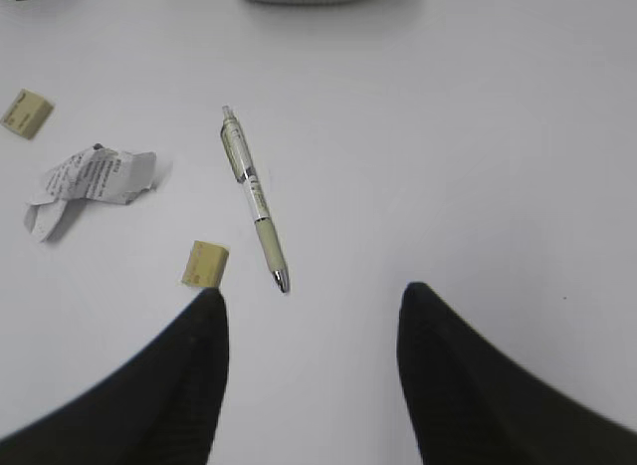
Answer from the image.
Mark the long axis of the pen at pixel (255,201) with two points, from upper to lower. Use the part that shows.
(221,107) and (287,292)
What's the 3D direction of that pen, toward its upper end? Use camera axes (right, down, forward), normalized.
x=-0.35, y=-0.91, z=0.20
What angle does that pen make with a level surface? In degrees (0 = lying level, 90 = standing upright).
1 degree
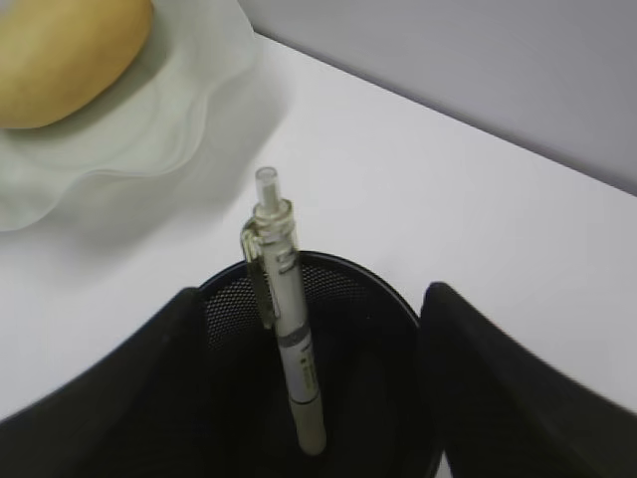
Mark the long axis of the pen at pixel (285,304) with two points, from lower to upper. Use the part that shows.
(315,455) and (258,168)
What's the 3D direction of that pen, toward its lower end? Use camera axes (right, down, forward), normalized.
x=0.10, y=0.77, z=0.63
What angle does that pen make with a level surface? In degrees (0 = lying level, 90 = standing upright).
62 degrees
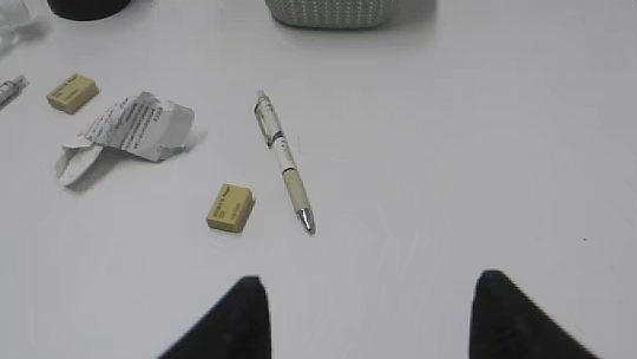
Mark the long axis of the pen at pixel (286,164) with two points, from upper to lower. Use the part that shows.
(257,91) and (313,234)
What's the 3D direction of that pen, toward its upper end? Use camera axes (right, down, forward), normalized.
x=-0.30, y=-0.72, z=0.62
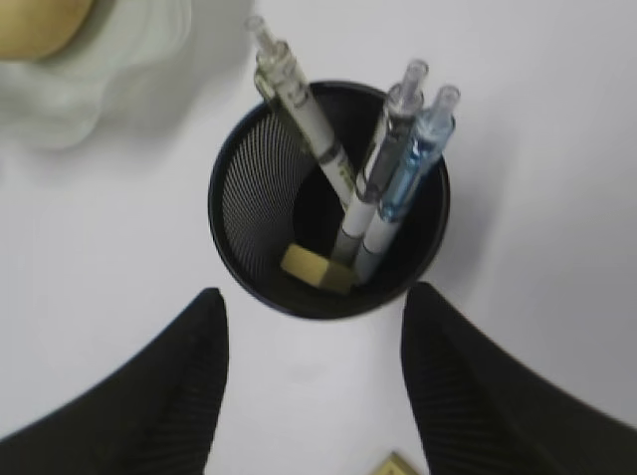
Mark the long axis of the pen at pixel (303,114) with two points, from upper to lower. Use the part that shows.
(244,21) and (356,199)
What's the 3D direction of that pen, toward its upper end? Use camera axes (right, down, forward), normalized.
x=-0.40, y=-0.48, z=-0.78
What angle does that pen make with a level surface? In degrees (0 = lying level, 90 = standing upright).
60 degrees
